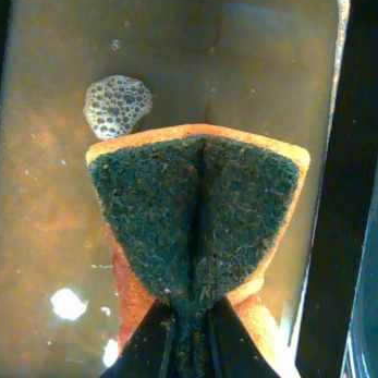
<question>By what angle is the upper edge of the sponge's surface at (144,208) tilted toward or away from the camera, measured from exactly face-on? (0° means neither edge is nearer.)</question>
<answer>1 deg away from the camera</answer>
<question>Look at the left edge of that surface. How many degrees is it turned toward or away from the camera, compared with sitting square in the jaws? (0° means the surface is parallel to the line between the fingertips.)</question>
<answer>2 deg toward the camera</answer>
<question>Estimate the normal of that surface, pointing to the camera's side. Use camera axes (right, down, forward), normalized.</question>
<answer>[0.04, -0.07, -1.00]</answer>
